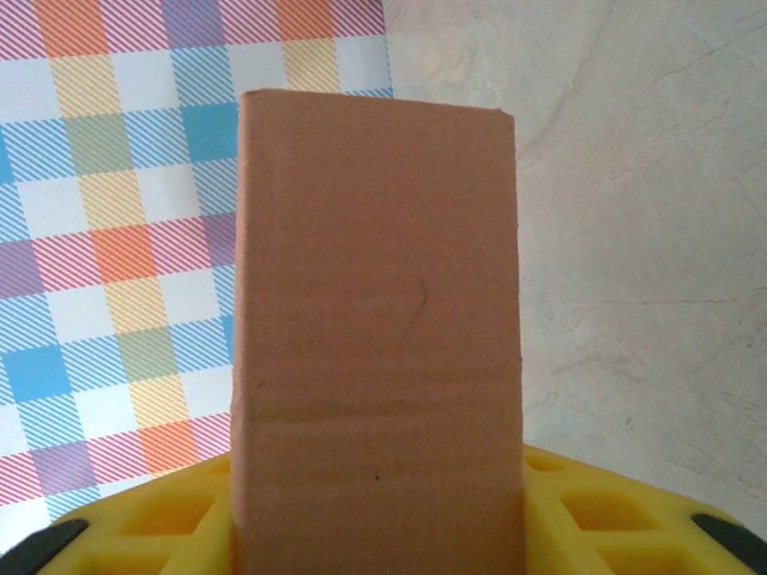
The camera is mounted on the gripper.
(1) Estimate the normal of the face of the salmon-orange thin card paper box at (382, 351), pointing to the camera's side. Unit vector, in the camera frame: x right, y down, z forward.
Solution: x=0.18, y=-0.06, z=-0.98
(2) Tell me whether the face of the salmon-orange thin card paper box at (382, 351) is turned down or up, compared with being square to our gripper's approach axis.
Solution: Up.
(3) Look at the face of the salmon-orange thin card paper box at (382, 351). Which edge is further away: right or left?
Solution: The right edge.
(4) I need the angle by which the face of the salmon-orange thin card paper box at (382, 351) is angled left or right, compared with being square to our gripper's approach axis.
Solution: 12° right.
